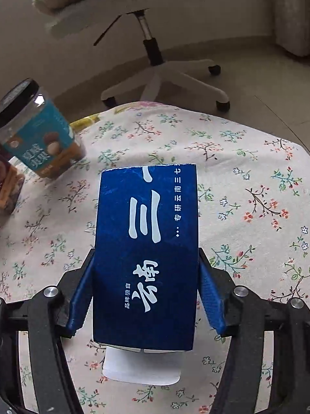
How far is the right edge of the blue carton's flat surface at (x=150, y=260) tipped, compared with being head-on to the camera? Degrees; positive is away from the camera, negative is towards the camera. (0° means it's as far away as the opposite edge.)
-6
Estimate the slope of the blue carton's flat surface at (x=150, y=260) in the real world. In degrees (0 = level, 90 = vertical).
15°
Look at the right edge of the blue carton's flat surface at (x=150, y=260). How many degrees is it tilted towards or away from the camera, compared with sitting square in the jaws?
7° towards the camera
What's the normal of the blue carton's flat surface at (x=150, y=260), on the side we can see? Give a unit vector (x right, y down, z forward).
(-0.09, -0.25, -0.96)
